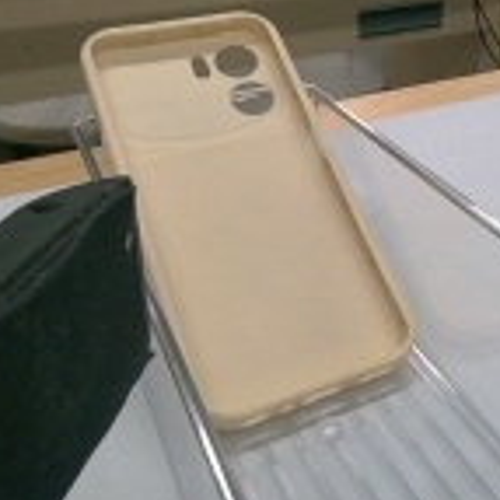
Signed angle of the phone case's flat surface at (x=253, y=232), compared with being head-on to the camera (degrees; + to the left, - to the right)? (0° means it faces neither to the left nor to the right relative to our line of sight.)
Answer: 0
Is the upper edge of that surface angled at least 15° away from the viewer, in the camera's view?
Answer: Yep.
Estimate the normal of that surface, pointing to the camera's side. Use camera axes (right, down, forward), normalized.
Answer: [0.00, -0.45, -0.89]
